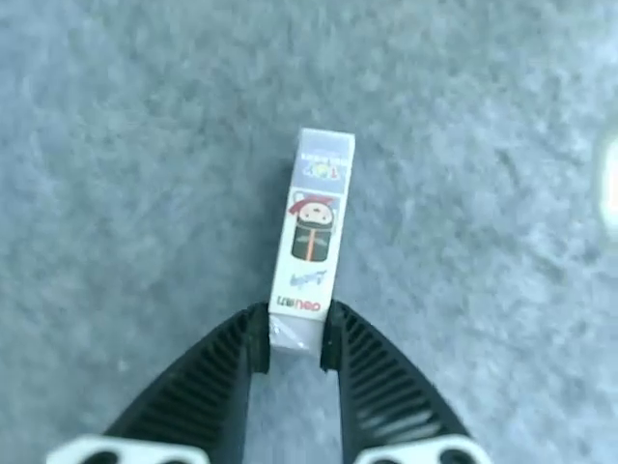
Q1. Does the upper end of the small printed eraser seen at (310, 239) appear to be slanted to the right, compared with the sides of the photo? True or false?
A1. true

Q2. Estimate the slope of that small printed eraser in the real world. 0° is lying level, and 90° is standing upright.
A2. 4 degrees

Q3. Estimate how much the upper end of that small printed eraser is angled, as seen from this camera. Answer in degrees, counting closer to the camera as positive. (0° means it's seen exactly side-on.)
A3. 2

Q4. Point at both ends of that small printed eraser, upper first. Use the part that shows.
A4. (330, 130) and (291, 349)

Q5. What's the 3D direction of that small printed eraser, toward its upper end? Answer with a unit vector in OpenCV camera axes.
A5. [0.18, -0.98, -0.02]

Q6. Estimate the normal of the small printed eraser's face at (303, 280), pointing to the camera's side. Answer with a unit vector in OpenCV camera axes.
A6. [-0.07, 0.05, -1.00]

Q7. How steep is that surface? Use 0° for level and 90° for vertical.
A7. 7 degrees

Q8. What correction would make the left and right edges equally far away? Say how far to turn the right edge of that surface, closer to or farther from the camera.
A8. turn it farther from the camera by 5 degrees

